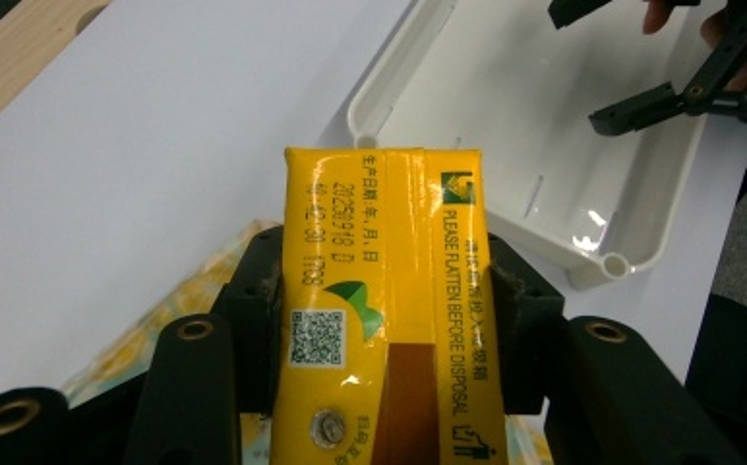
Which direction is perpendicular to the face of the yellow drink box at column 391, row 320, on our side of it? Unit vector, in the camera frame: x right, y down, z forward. (0.10, -0.31, -0.94)
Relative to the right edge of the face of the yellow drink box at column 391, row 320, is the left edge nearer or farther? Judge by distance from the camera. nearer
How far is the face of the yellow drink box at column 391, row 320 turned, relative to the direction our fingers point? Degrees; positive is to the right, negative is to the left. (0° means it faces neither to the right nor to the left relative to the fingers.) 2
